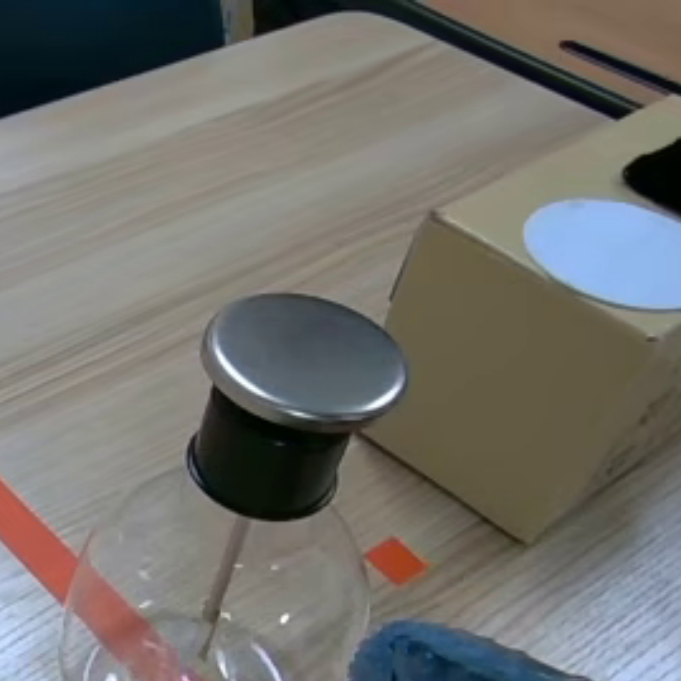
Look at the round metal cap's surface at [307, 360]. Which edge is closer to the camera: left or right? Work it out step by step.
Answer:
Normal (right, down, forward): (0.29, -0.77, -0.57)
Result: The left edge.
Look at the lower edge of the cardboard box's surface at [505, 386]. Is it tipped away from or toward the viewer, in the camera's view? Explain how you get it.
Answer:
Normal (right, down, forward): (-0.60, 0.31, -0.74)
Result: Away from the viewer.
